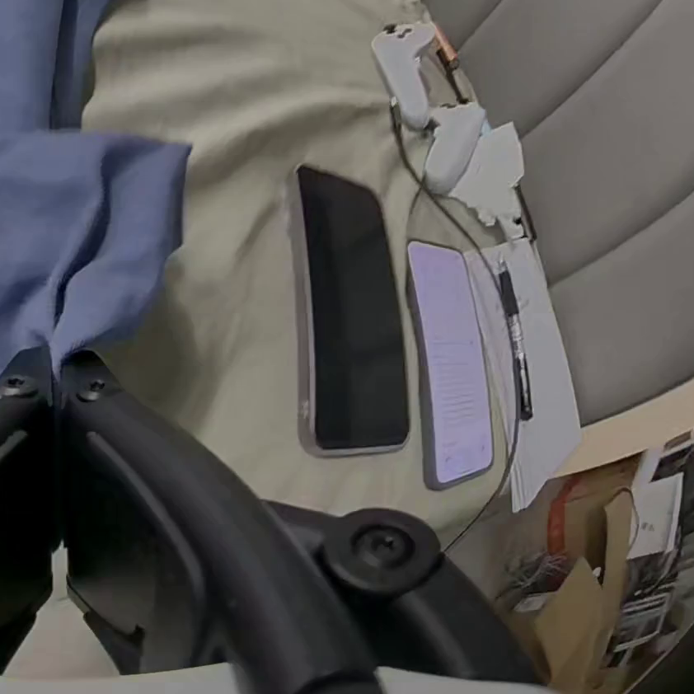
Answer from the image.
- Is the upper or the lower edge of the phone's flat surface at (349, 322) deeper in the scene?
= the upper edge
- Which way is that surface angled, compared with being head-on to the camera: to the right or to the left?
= to the right
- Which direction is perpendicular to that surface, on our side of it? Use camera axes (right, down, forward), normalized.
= x=0.72, y=-0.22, z=-0.66
